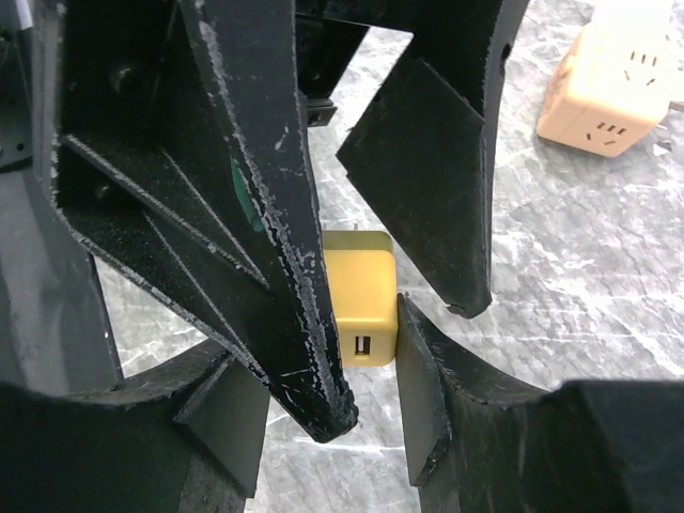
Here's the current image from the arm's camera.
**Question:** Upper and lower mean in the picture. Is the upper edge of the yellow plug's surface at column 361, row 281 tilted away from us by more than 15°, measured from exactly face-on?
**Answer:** Yes.

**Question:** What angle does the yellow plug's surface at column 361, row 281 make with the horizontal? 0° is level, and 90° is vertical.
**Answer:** 29°.

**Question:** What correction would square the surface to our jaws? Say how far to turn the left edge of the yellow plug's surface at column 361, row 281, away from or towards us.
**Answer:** Turn it away from us by 3°.

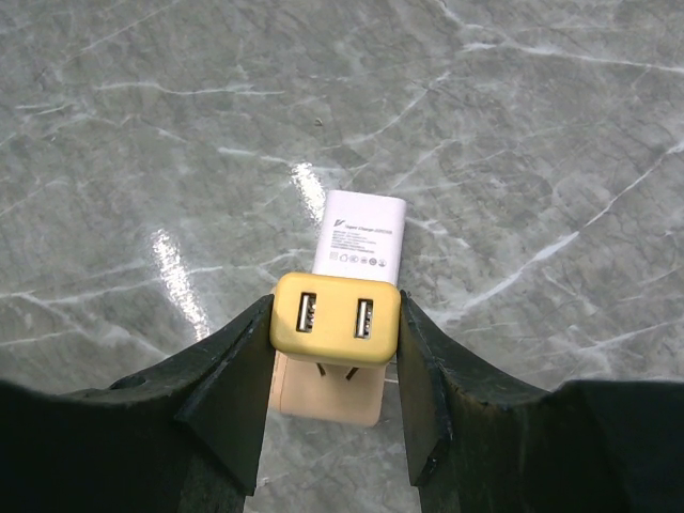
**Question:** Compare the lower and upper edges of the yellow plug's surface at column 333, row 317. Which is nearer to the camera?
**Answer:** Lower.

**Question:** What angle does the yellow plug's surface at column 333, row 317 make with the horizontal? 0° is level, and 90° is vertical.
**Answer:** 5°.

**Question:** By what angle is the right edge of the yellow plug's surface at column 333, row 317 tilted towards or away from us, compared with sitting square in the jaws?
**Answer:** 0°.

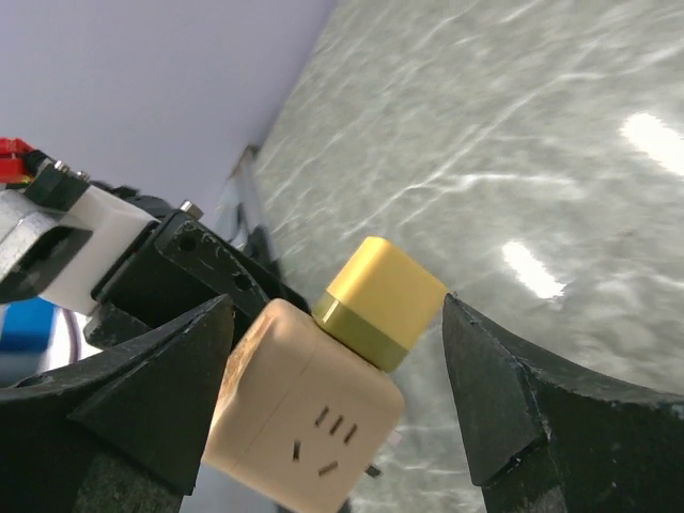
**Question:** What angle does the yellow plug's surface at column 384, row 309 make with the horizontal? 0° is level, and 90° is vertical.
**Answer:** 72°.

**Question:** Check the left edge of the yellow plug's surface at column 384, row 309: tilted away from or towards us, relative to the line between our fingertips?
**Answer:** Towards.

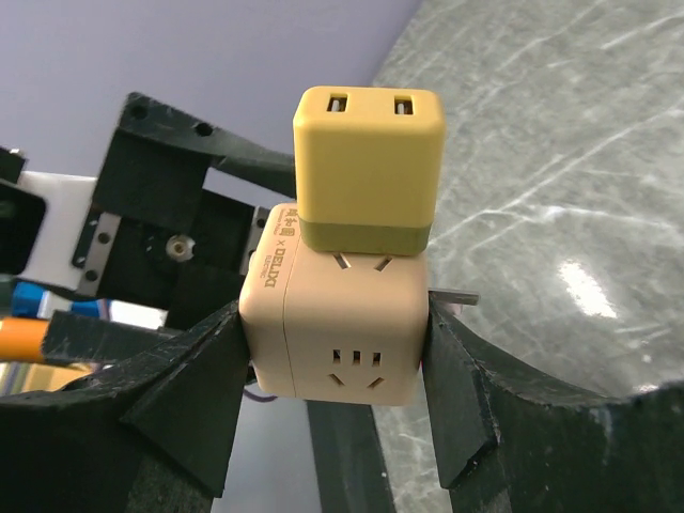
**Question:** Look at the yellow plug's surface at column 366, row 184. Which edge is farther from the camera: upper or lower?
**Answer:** Lower.

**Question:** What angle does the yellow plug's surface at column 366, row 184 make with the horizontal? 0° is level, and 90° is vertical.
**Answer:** 74°.

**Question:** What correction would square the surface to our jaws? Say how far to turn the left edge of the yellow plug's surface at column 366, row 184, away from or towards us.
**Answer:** Turn it towards us by 4°.

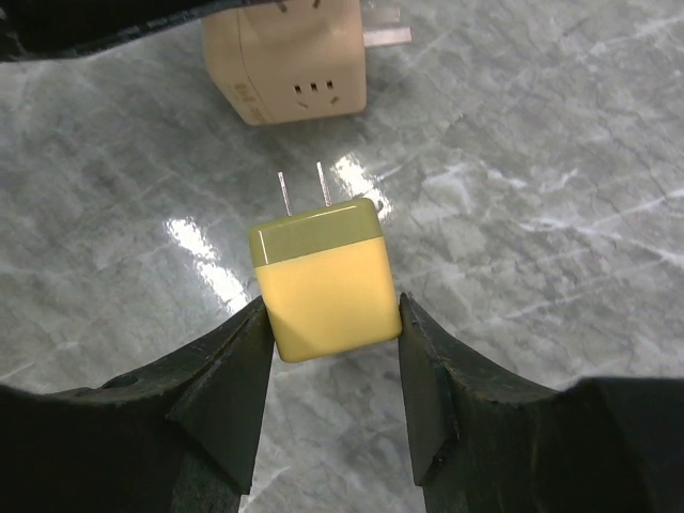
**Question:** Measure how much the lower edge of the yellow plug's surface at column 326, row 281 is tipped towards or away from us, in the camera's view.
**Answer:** Away by 6°.

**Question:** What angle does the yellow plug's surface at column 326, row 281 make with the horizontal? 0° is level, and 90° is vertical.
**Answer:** 6°.

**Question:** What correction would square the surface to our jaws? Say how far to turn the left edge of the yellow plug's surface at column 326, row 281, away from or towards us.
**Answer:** Turn it towards us by 1°.

